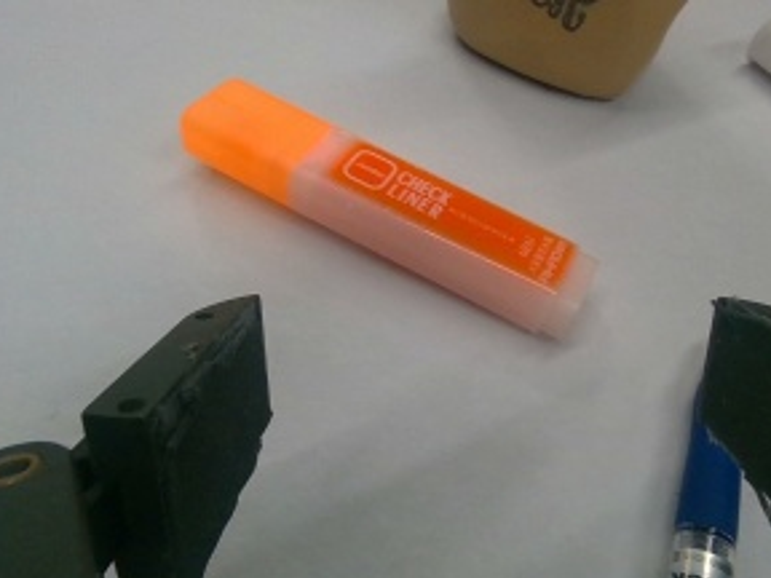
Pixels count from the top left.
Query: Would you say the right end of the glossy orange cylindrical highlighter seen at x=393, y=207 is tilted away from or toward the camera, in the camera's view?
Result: Toward the camera
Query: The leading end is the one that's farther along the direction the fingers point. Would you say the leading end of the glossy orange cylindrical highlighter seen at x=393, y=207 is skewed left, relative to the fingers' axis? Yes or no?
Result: Yes
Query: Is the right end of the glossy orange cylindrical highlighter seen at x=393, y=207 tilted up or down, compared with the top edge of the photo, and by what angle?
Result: Down by 27°
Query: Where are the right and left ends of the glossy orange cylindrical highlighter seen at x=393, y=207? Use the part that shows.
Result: x=581, y=302 and x=188, y=104
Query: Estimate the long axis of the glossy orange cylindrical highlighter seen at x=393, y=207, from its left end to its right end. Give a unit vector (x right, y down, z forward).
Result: [0.86, 0.45, -0.22]
